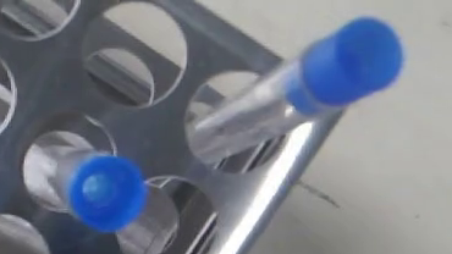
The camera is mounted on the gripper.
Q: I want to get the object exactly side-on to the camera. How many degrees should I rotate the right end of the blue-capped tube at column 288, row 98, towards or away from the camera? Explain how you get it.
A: Ends: right column 398, row 37; left column 192, row 151
Axis, left to right (right, down, forward): x=0.51, y=-0.28, z=-0.82
Result: Turn it 51 degrees away from the camera
